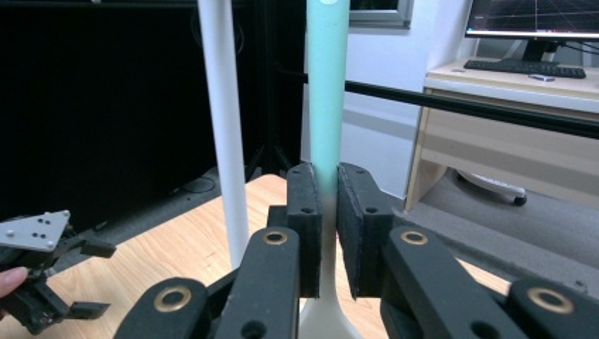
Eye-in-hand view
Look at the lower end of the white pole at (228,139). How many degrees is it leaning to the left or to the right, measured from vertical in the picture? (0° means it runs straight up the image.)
To the right by 6 degrees
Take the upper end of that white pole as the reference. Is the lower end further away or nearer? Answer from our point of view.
Further away
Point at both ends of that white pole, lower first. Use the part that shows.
(242,266) and (214,0)
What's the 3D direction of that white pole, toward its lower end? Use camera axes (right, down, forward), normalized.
x=0.00, y=0.89, z=0.45
